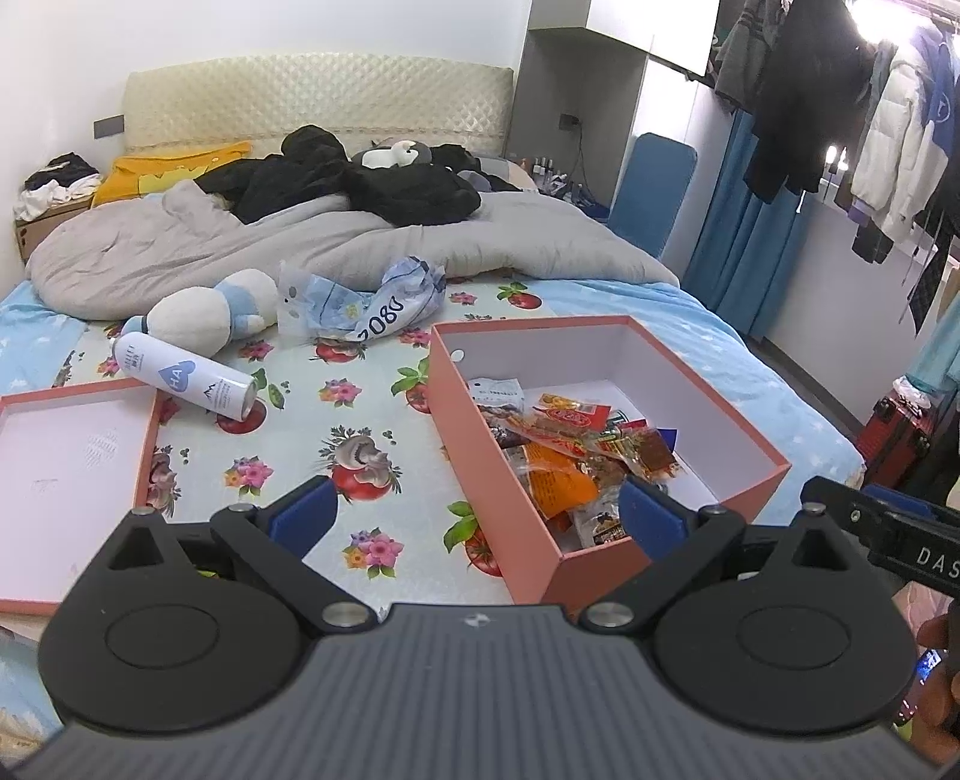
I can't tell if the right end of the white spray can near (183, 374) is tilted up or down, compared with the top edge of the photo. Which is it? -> down
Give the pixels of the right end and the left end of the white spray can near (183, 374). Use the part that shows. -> (254, 403) and (114, 344)
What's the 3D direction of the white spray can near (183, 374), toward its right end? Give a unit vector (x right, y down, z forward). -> (0.92, 0.32, 0.21)
